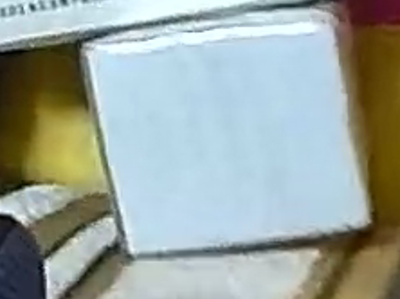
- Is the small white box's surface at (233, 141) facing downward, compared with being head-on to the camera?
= yes
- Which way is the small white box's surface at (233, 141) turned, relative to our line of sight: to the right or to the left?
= left
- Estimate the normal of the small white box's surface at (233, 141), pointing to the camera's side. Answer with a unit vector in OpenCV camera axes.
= x=-0.18, y=0.22, z=-0.96
